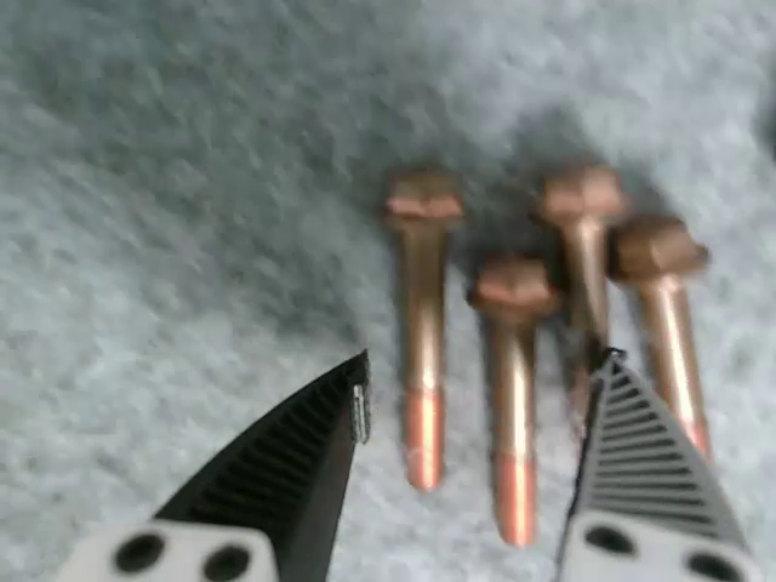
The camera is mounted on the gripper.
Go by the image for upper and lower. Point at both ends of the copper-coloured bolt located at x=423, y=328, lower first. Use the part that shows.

x=424, y=490 and x=423, y=172

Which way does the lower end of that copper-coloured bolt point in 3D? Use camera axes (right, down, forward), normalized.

[0.02, 0.97, 0.25]

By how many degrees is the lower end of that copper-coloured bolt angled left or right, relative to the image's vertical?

0 degrees

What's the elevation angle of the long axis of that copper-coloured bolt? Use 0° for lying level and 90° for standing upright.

0 degrees

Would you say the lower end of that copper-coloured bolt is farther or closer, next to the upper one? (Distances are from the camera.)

farther

